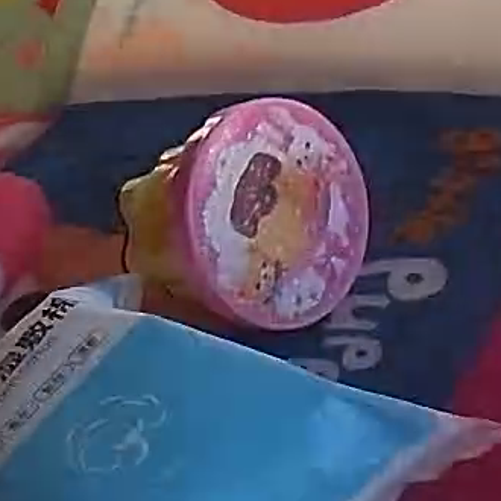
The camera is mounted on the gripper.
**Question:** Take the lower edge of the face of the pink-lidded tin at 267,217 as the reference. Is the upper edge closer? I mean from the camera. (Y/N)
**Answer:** N

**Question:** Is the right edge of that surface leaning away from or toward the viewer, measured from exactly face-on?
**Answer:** away from the viewer

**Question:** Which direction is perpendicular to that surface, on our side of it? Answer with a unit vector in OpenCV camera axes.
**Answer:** [0.65, -0.11, -0.75]

